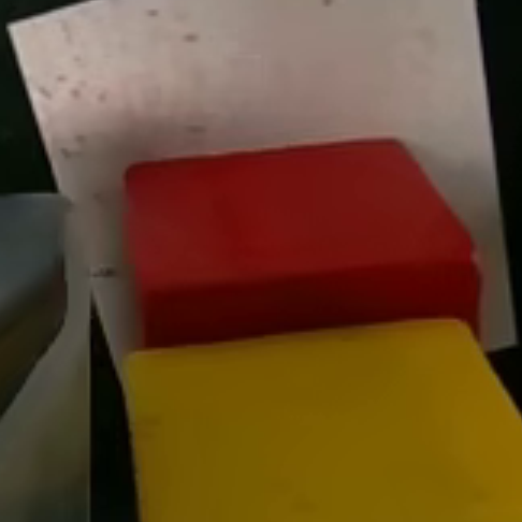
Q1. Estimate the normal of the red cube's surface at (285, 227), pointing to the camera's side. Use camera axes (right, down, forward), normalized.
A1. [-0.05, -0.88, -0.47]

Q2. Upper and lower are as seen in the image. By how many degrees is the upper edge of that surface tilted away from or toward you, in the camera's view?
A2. 63 deg away

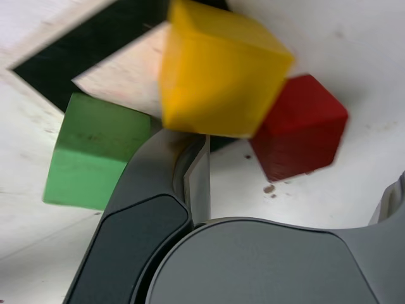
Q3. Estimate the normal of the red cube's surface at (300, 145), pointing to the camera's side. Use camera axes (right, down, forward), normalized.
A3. [0.22, 0.69, -0.69]

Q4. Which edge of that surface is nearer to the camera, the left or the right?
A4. left

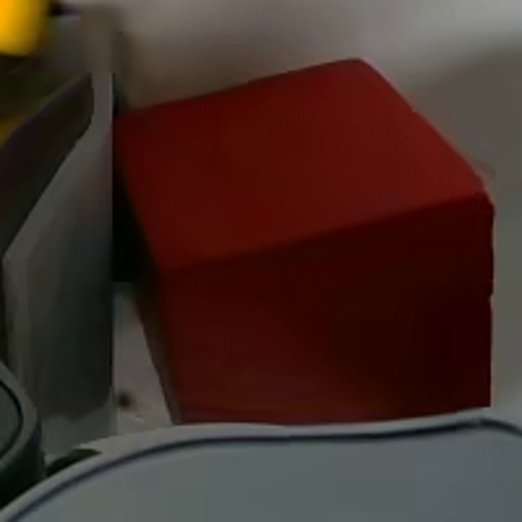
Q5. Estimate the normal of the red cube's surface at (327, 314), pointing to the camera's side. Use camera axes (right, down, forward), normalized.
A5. [0.27, 0.45, -0.85]

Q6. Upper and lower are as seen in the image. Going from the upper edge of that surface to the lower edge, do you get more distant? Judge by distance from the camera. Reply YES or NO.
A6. YES

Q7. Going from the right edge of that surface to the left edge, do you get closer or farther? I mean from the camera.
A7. closer

